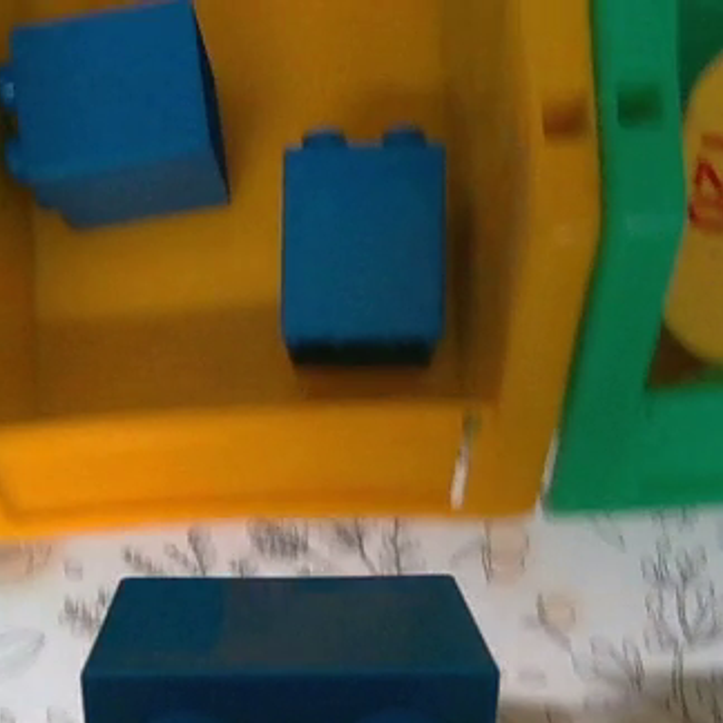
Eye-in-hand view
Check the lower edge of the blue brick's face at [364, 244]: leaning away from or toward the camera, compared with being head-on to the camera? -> toward the camera
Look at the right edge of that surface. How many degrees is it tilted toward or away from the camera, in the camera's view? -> 2 degrees toward the camera
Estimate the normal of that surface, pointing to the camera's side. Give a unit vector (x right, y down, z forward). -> x=-0.04, y=-0.21, z=-0.98
